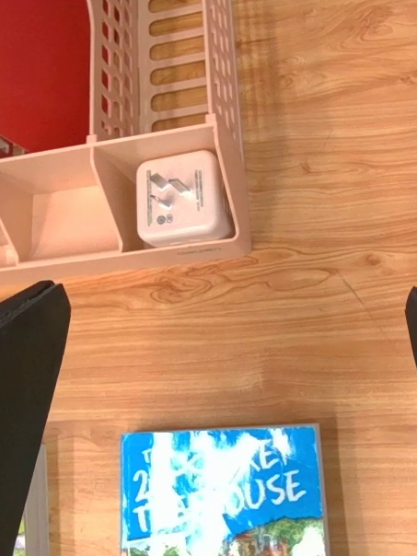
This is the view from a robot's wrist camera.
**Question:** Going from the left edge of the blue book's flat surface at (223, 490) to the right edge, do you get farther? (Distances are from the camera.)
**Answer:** No.

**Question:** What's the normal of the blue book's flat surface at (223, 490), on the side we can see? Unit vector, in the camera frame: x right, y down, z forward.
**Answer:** x=-0.30, y=-0.18, z=-0.93

